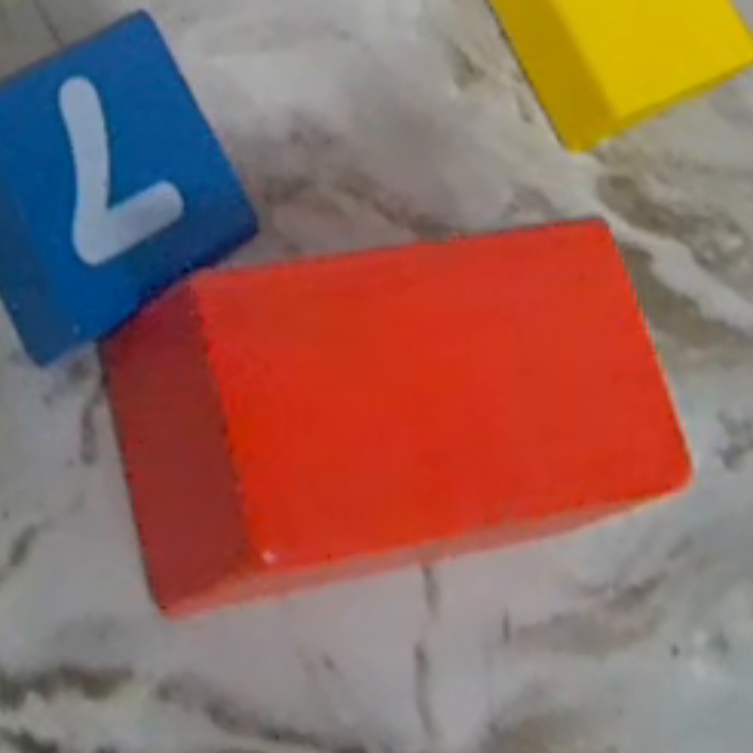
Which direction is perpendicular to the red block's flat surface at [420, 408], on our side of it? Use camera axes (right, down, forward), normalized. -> x=0.47, y=-0.21, z=-0.86
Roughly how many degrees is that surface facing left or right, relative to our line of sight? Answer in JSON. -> {"direction": "right", "degrees": 29}
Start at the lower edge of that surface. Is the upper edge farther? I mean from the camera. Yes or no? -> Yes
